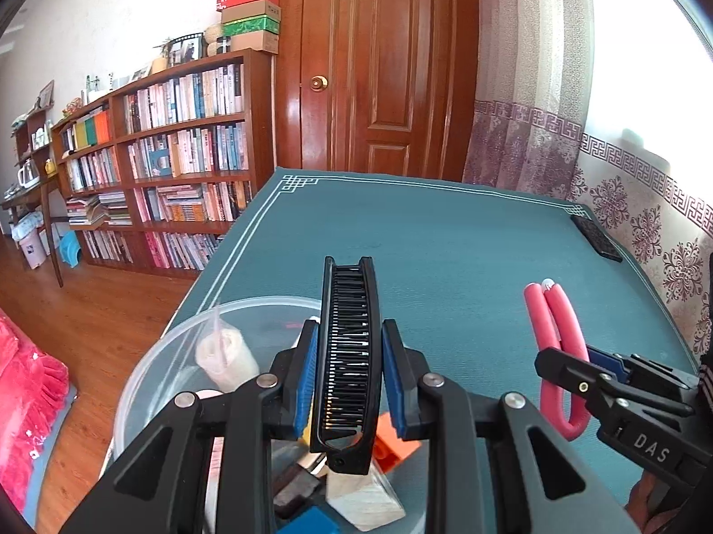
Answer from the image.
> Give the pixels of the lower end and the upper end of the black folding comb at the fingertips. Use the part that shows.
[346, 474] and [349, 256]
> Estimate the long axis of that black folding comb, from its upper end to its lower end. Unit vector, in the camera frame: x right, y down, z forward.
x=0.01, y=0.82, z=-0.57
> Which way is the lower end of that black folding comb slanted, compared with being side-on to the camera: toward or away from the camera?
toward
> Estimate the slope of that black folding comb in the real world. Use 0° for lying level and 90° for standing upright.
16 degrees
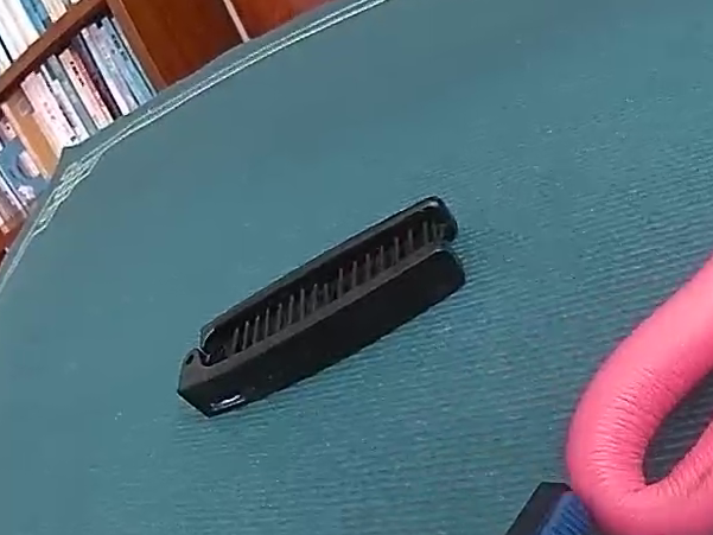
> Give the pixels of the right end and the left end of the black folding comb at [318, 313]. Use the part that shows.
[463, 236] and [179, 395]
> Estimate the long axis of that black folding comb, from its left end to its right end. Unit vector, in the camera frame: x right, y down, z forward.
x=0.84, y=-0.42, z=-0.34
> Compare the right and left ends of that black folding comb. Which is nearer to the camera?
right
